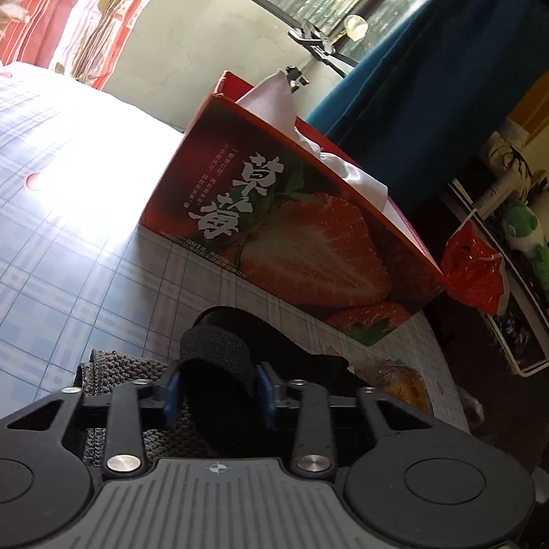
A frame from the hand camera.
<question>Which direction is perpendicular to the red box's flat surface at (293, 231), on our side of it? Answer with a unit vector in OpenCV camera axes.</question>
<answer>[0.06, 0.65, -0.76]</answer>
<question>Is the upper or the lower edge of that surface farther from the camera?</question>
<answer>Lower</answer>
